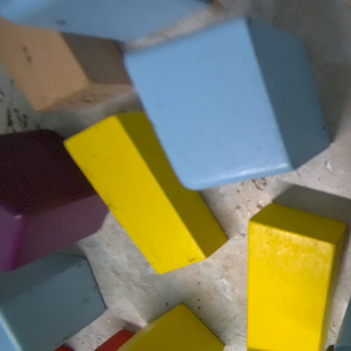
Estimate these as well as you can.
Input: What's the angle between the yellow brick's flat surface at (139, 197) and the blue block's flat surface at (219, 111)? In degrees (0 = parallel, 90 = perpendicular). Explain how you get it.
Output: Normal (right, down, forward): (-0.65, 0.30, -0.70)
Other normal: (-0.67, 0.29, -0.69)
Result: 1 degree
